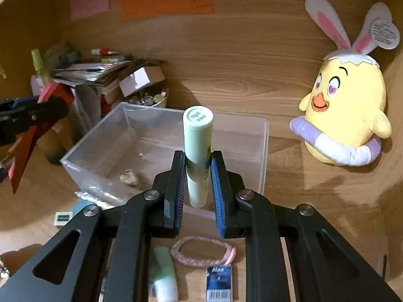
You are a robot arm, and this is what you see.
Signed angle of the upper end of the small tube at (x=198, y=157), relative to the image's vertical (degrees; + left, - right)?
-1
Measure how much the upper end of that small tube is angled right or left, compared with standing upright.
right by 5 degrees
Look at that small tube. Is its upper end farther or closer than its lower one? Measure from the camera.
closer
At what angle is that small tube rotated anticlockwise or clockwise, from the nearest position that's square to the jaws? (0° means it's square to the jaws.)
0 degrees
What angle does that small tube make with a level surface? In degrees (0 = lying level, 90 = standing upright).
85 degrees
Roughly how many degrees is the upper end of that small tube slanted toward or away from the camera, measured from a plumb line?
toward the camera by 2 degrees
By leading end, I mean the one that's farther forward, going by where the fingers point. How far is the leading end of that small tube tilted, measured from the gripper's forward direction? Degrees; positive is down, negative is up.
71
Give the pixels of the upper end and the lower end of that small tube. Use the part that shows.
(x=199, y=106) and (x=197, y=207)
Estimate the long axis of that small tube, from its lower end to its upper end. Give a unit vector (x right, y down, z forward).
x=0.02, y=-0.69, z=-0.72
